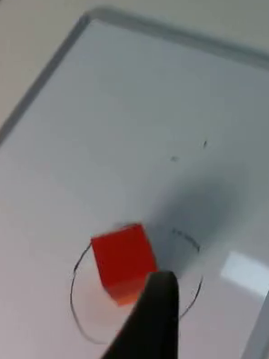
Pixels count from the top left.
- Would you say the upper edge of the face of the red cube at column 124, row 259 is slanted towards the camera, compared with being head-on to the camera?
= no
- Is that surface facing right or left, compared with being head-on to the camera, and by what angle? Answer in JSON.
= {"direction": "left", "degrees": 9}
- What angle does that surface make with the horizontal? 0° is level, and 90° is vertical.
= 4°
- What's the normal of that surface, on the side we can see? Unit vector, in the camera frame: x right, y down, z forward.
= [-0.13, -0.42, -0.90]
